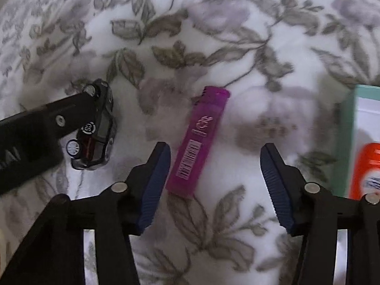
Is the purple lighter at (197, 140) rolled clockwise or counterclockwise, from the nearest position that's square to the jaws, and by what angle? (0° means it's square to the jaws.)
Clockwise by 23 degrees.
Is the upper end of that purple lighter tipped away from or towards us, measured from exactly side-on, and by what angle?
Away from us by 7 degrees.
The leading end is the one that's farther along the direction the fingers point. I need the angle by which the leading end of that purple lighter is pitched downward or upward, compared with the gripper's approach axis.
Upward by 53 degrees.
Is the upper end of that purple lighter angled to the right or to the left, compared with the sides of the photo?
To the right.
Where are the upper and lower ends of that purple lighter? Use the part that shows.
(217, 86) and (177, 194)
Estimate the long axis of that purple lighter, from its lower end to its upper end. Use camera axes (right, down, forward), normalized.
[0.35, -0.93, 0.10]
